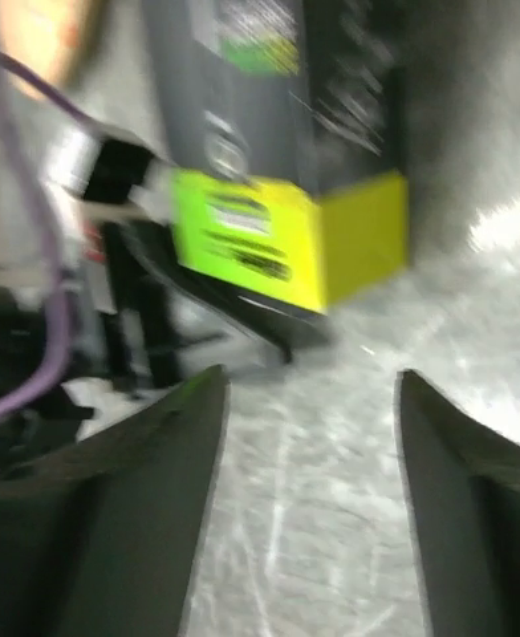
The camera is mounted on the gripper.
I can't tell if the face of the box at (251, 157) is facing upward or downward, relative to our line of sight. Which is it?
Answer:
Down
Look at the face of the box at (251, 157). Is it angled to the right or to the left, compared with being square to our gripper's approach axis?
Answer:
Left
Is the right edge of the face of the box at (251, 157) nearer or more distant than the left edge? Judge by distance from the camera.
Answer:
Nearer
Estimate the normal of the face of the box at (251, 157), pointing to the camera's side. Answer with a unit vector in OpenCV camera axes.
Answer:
[-0.75, 0.38, -0.55]
